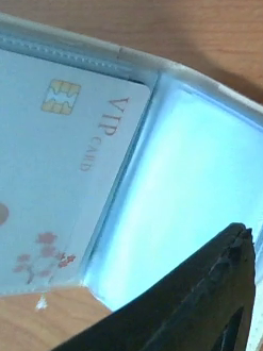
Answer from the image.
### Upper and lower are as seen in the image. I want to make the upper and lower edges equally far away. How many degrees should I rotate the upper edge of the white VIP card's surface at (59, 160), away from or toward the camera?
turn it 28° away from the camera

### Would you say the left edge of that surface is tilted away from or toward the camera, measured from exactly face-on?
toward

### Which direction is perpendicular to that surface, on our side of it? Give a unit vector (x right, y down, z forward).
x=0.52, y=0.45, z=-0.73

